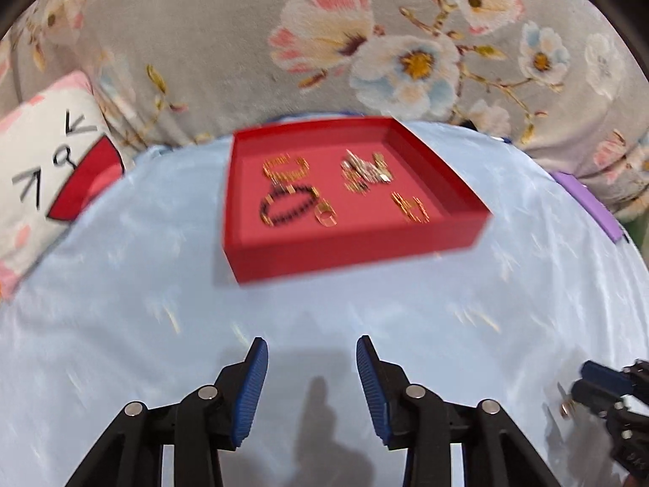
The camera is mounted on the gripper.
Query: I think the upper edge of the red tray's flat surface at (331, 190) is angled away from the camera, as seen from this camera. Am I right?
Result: Yes.
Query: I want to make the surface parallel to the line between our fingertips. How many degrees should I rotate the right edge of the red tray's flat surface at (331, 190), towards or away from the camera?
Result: Turn it away from the camera by 2 degrees.
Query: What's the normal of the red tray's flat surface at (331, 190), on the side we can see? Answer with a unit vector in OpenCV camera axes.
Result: x=0.01, y=-0.68, z=-0.74
